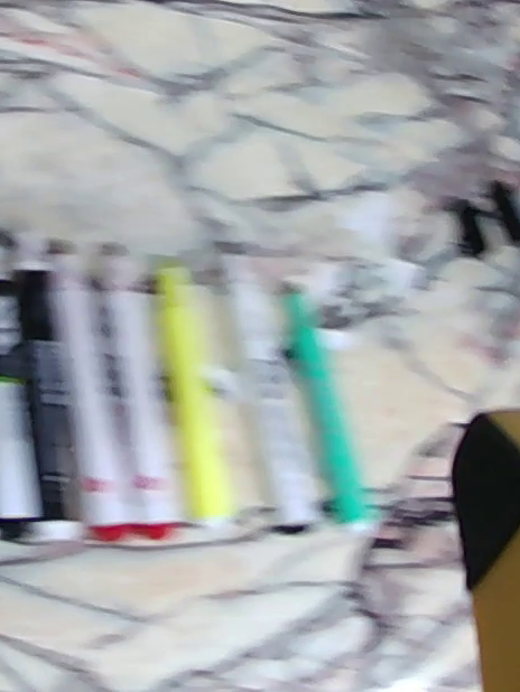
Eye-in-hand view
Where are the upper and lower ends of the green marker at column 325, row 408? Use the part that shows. column 289, row 285 and column 358, row 527
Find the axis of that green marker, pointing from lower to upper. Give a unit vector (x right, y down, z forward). (-0.26, -0.93, 0.26)
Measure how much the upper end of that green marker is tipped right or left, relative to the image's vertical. 16 degrees left
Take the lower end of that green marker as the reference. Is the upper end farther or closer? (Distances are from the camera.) Farther
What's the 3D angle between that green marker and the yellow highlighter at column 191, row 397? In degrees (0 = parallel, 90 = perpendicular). 3 degrees
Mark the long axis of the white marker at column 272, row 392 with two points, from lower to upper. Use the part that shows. column 304, row 531 and column 237, row 251
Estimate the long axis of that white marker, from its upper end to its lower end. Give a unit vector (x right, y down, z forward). (0.24, 0.95, -0.22)
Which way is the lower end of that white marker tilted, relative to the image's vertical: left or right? Right
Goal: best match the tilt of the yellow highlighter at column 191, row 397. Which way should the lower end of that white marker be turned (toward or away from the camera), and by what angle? Turn it 1 degree toward the camera
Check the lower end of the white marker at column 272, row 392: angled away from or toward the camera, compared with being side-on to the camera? Toward
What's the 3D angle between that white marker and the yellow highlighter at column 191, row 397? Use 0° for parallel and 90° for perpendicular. 2 degrees
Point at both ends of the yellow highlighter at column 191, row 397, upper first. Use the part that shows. column 168, row 266 and column 214, row 526
